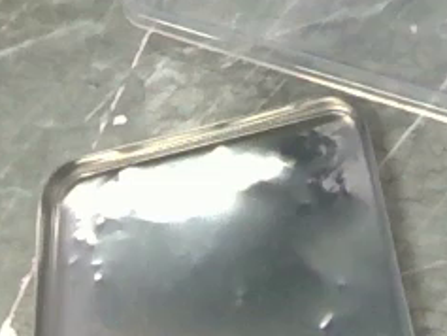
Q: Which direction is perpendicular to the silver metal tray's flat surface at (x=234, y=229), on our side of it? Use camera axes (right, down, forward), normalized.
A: (-0.34, -0.37, -0.86)
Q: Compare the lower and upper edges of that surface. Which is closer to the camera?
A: Lower.
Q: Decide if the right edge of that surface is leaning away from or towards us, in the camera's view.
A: Towards.
